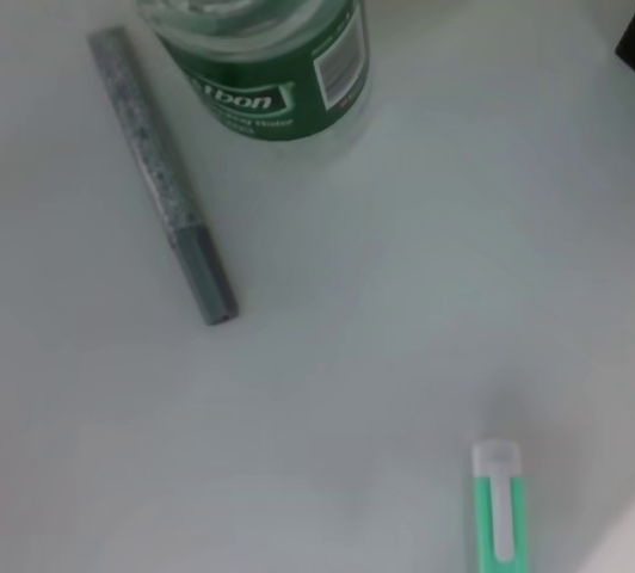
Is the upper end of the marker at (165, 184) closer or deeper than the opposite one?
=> deeper
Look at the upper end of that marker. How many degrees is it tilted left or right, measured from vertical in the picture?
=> left by 23 degrees
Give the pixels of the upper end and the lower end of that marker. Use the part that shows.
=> (101, 31) and (223, 322)
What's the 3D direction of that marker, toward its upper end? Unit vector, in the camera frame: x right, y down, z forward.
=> [-0.39, -0.90, 0.18]
